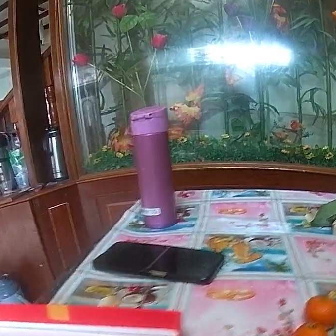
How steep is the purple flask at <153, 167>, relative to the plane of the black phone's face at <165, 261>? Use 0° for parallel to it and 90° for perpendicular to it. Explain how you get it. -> Ends: lower <160, 228>; upper <147, 106>
Axis, upper to lower (right, down, forward): [0.09, 0.99, 0.14]
Other normal: [-0.06, -0.98, -0.18]
Result: 87 degrees
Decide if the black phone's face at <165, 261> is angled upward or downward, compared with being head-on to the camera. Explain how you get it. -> Normal (right, down, forward): [-0.06, -0.98, -0.18]
Result: up
